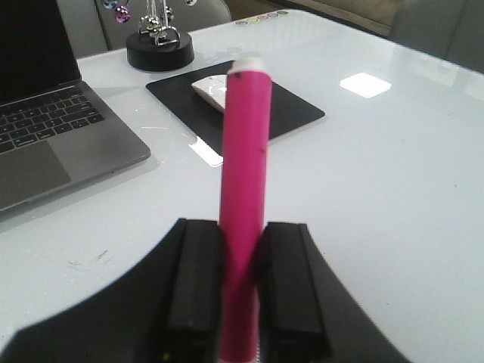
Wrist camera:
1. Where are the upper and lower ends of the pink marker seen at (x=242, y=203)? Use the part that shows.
(x=248, y=58) and (x=236, y=362)
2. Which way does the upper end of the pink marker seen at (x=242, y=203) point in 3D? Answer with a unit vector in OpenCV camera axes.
(0.04, -1.00, -0.05)
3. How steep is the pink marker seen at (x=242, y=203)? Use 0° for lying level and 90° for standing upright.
51 degrees.
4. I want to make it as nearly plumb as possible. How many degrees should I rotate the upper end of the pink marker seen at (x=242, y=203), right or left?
Turn it left by 1 degree.
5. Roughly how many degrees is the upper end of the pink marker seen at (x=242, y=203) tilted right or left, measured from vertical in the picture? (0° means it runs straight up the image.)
Right by 2 degrees.
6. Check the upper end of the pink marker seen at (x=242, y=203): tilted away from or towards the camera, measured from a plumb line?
Away.
